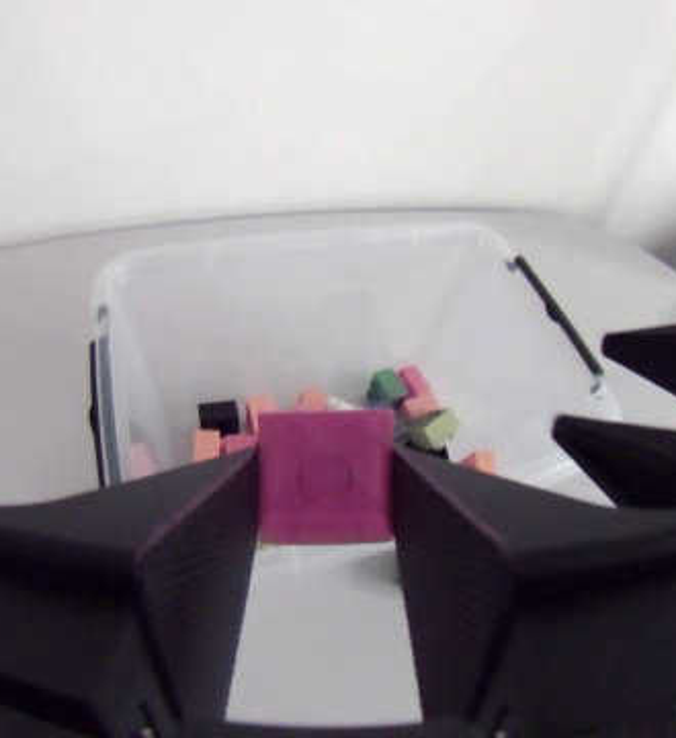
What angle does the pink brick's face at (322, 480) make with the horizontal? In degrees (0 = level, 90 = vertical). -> 34 degrees.
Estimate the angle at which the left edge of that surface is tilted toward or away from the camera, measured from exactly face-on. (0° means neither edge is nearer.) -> Away by 2 degrees.
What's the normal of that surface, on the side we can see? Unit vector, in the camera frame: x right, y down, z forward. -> [-0.01, -0.06, -1.00]
